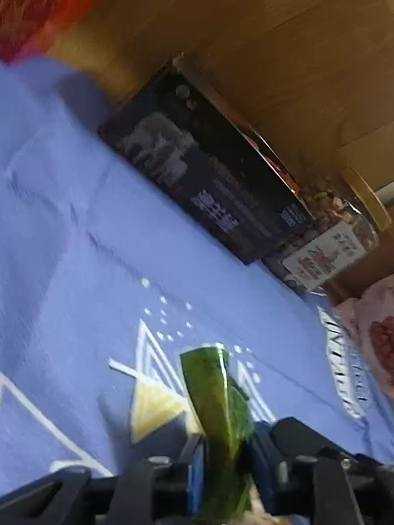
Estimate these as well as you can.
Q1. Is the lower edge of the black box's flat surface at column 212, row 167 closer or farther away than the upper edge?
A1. farther away

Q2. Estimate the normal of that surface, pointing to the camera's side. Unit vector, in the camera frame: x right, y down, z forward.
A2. [0.07, 0.56, -0.82]

